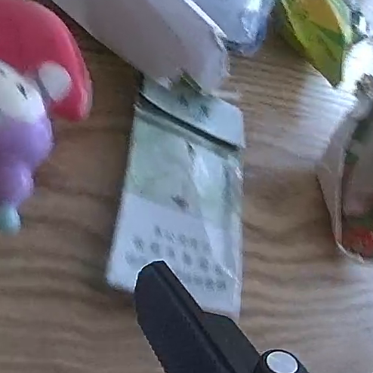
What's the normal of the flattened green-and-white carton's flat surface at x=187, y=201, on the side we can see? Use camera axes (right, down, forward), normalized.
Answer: [0.51, -0.41, -0.76]
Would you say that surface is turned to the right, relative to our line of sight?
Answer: yes
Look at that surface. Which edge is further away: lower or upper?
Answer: the upper edge
